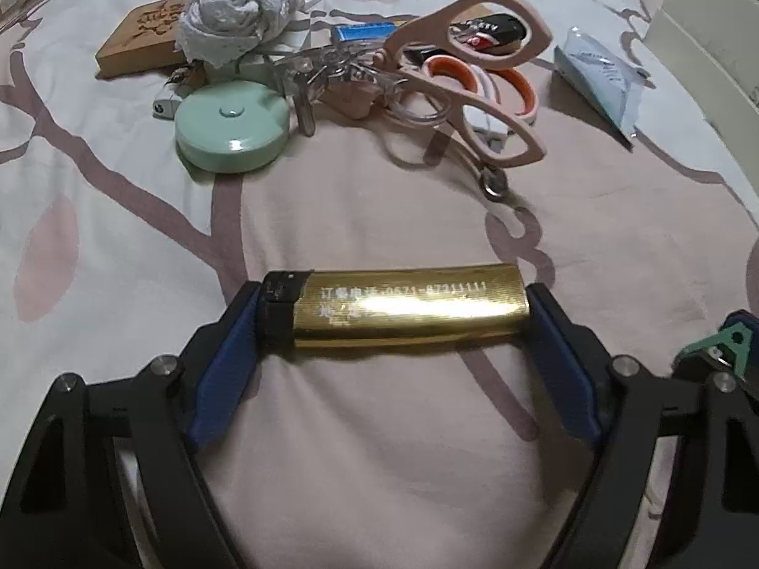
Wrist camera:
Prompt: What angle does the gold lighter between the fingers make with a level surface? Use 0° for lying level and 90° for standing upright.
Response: 6 deg

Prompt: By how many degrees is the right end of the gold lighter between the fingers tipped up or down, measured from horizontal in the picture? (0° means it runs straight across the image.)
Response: up by 3 deg

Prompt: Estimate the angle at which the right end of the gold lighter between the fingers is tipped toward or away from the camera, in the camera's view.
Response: away by 4 deg

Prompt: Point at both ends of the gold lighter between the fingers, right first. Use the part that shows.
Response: column 527, row 296 and column 260, row 312

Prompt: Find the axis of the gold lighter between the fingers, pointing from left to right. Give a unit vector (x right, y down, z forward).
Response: x=1.00, y=-0.05, z=0.03

